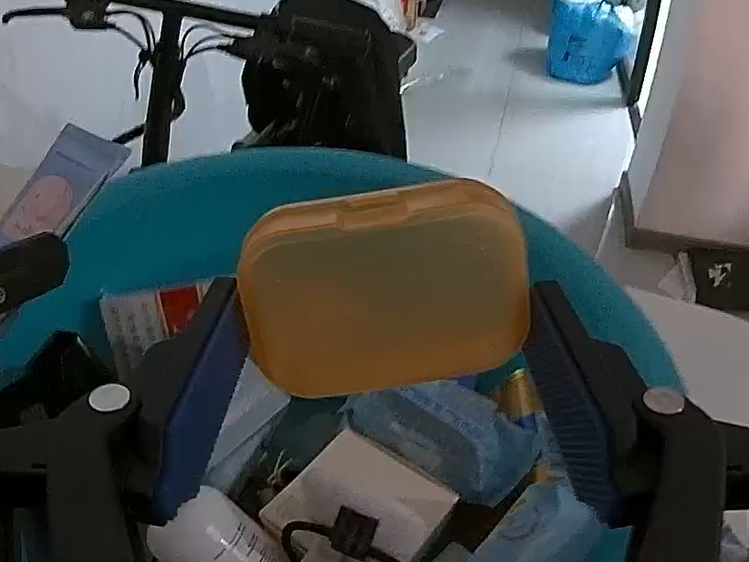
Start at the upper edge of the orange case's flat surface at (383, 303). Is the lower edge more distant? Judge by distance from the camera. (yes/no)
yes
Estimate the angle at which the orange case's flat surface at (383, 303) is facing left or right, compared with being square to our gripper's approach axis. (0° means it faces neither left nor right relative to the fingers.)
1° right
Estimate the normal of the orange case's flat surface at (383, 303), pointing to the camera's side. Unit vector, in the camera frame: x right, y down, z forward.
[0.02, 0.38, -0.92]
